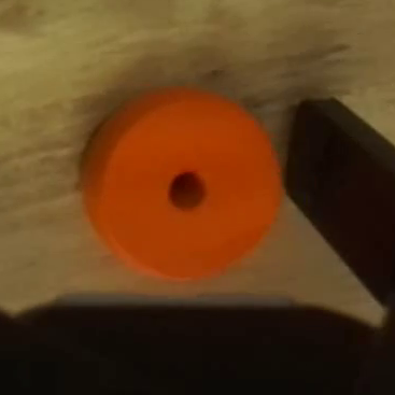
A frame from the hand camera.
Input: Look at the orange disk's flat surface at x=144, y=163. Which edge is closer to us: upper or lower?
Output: Upper.
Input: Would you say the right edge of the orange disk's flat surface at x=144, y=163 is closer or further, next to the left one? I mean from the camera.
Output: Further.
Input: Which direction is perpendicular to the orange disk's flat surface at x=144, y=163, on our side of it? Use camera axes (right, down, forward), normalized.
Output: [0.39, 0.33, -0.86]
